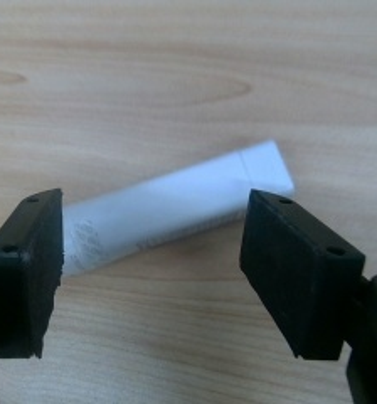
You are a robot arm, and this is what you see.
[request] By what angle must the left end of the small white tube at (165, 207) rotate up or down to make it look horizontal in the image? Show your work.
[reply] Ends: left (54, 251); right (282, 160)
Result: turn it up by 22 deg
